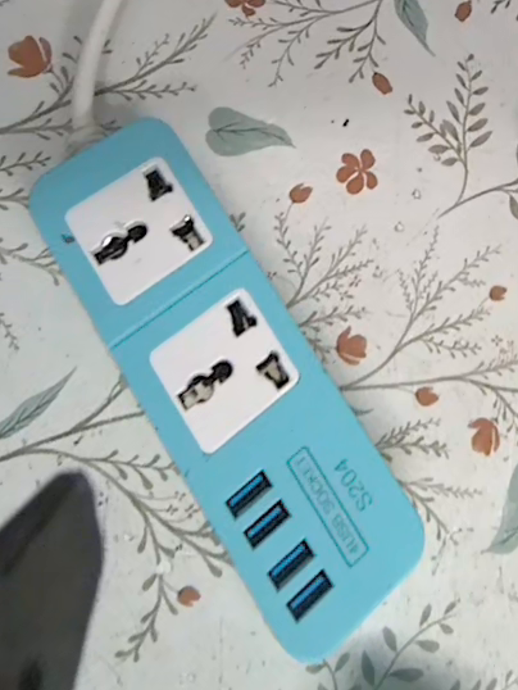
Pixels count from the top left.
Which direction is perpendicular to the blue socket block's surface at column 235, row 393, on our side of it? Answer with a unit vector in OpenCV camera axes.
(0.05, -0.14, -0.99)

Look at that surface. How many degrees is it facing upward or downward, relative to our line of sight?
5° up

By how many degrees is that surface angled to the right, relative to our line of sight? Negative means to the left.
2

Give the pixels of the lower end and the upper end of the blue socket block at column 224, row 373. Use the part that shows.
column 370, row 618 and column 89, row 147

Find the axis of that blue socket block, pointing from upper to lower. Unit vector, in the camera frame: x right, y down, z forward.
(0.57, 0.82, -0.08)

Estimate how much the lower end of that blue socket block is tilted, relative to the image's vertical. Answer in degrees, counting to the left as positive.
-31

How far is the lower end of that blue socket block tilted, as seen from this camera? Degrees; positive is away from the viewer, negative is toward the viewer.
-5

